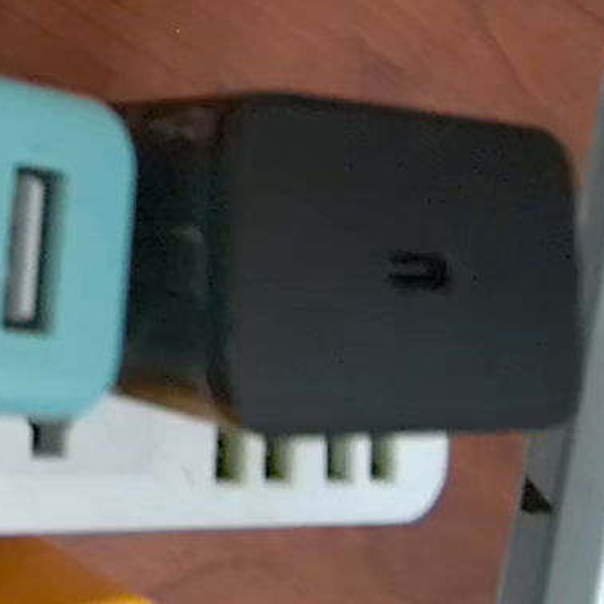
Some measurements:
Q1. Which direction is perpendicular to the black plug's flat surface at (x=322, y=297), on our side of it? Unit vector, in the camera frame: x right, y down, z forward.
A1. (0.74, 0.10, -0.66)

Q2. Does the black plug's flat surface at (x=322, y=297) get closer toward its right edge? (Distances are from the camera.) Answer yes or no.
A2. no

